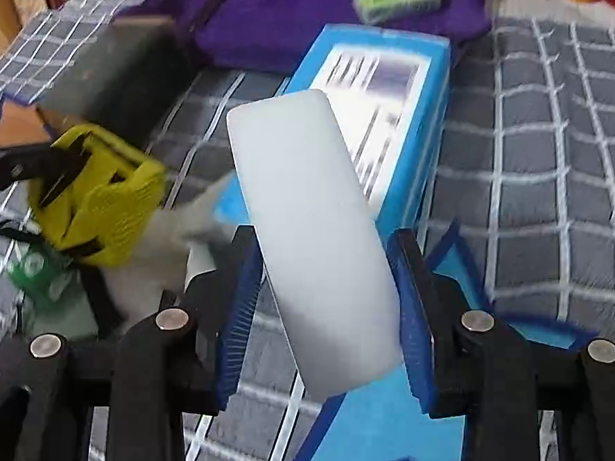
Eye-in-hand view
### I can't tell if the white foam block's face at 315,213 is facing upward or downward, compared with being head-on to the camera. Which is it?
up

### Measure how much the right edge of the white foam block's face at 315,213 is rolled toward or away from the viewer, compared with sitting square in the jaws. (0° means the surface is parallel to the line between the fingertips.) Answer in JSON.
{"direction": "toward", "degrees": 1}

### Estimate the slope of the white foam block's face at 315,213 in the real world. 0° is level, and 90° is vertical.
15°

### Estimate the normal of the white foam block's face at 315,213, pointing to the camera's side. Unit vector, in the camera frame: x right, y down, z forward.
(-0.05, -0.26, -0.96)

